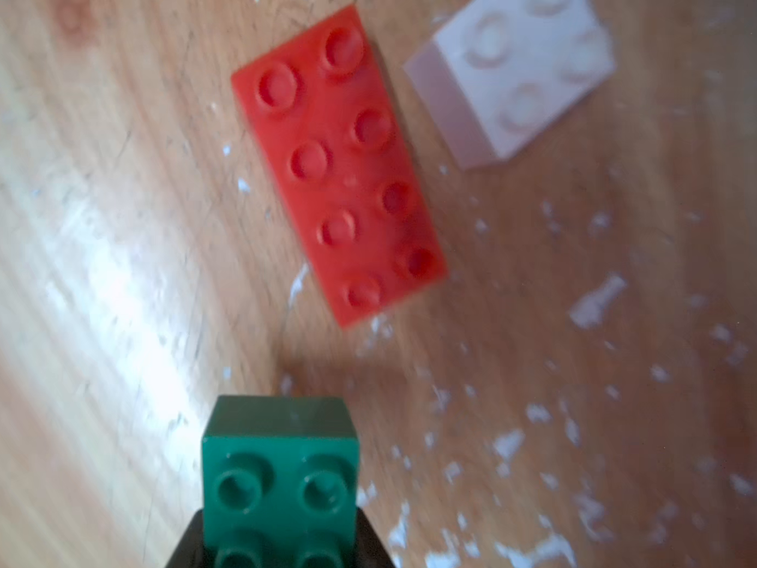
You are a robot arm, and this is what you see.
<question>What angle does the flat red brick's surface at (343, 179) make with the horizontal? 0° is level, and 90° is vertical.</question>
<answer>2 deg.</answer>
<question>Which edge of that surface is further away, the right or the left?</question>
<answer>Right.</answer>
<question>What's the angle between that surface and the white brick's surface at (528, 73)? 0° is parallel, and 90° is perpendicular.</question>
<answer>3 deg.</answer>
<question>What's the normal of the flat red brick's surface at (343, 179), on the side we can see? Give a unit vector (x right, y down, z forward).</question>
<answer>[0.28, 0.19, -0.94]</answer>
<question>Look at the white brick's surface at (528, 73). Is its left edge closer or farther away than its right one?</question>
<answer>Closer.</answer>
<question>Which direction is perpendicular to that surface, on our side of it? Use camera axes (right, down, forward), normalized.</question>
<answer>[0.29, 0.24, -0.93]</answer>
